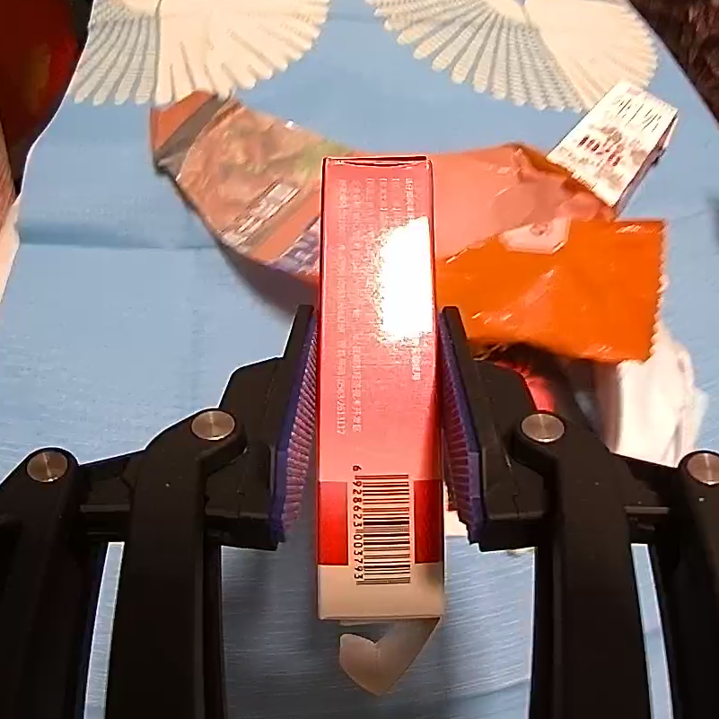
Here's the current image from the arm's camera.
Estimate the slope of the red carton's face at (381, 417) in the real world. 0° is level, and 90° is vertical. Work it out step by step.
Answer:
Normal (right, down, forward): [-0.01, -0.12, -0.99]
Up: [0.09, -0.37, -0.92]
Result: 16°
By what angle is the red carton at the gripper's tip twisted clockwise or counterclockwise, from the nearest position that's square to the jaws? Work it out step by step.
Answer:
Ends: upper (377, 157); lower (377, 621)
Axis, lower to upper (right, down, forward): [0.01, -0.99, 0.12]
Fingers: [0.02, -0.55, 0.83]
Result: 0°
